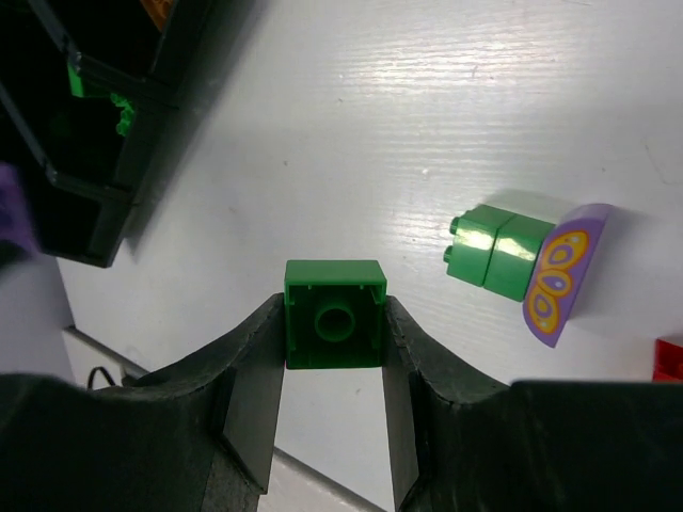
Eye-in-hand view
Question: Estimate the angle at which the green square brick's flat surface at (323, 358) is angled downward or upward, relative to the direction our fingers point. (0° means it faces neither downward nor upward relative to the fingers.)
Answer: 43° up

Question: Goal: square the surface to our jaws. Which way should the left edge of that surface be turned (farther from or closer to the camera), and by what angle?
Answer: turn it 6° farther from the camera

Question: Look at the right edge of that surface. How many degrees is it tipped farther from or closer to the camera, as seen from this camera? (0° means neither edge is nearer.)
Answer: 2° farther

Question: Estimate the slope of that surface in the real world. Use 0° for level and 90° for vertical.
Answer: 43°

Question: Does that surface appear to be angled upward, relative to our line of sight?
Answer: no

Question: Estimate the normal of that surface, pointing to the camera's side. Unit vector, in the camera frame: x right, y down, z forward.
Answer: (0.08, 0.13, -0.99)

